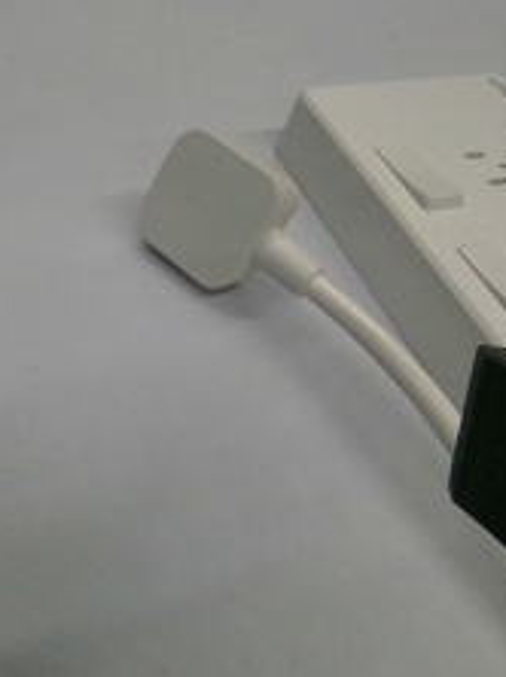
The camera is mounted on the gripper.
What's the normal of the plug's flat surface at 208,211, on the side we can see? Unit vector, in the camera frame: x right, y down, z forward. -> x=-0.42, y=0.19, z=-0.89
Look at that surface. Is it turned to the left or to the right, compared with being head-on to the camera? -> to the left
